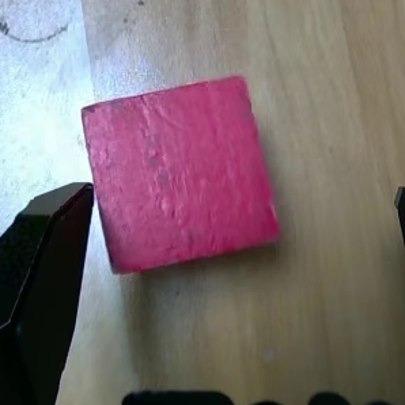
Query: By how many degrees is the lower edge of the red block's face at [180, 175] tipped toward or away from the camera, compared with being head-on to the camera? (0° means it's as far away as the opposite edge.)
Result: Toward the camera by 7°
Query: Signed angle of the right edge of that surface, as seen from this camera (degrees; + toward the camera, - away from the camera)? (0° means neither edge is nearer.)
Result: 2
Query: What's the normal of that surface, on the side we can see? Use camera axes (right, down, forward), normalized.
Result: [0.00, -0.08, -1.00]
